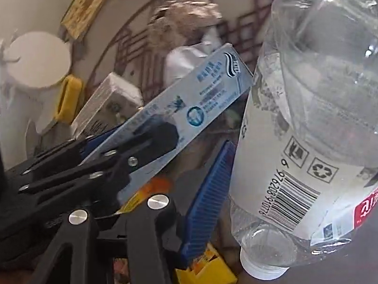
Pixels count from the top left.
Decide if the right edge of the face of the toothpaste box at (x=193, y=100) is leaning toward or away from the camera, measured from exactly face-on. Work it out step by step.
Normal (right, down, forward): x=0.40, y=0.03, z=-0.92
Result: away
